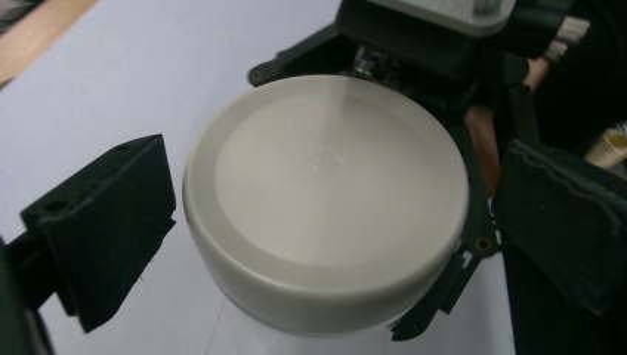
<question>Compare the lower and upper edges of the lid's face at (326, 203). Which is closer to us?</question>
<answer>Lower.</answer>
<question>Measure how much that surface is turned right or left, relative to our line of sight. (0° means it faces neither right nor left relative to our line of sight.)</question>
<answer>Right by 2°.</answer>
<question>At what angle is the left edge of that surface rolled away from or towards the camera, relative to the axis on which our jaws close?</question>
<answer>0°.</answer>
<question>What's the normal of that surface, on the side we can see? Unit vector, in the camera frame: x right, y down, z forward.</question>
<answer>[0.00, -0.56, -0.83]</answer>
